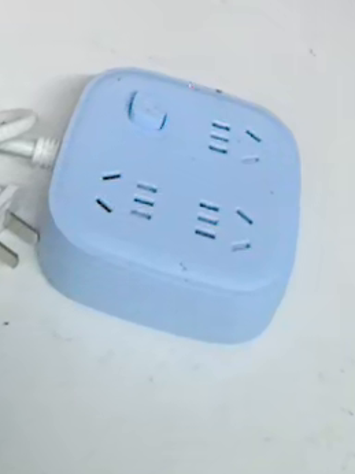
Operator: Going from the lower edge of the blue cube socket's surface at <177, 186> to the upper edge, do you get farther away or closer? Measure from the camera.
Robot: Farther away.
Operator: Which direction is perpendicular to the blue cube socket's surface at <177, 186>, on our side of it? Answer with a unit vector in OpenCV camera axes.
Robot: [0.22, -0.62, -0.75]
